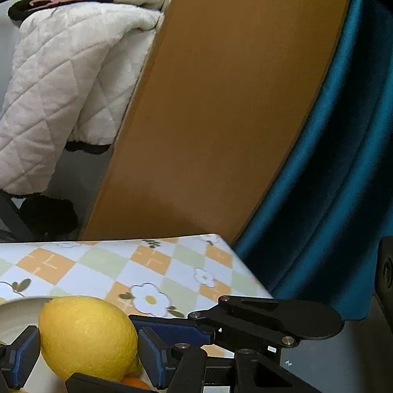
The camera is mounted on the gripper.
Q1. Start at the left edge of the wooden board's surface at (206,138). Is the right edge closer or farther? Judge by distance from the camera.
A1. Farther

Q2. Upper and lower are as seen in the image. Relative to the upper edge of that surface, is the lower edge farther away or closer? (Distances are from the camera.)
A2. Farther away

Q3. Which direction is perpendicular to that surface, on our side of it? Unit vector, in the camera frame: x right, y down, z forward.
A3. x=0.19, y=0.45, z=-0.87

